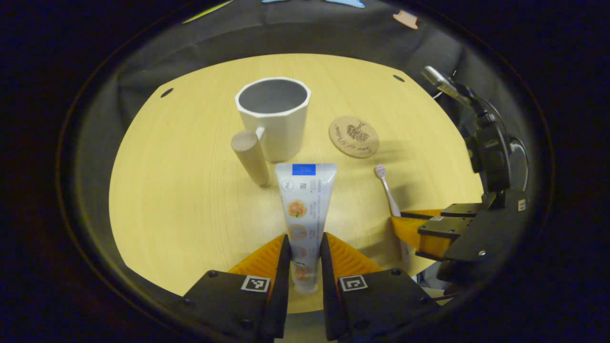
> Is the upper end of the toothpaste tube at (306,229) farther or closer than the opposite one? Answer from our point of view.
Closer
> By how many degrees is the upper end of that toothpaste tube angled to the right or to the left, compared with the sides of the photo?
0°
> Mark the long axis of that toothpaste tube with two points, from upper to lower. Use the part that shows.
(306,162) and (305,294)
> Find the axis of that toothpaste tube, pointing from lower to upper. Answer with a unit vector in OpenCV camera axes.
[0.00, -0.96, -0.29]
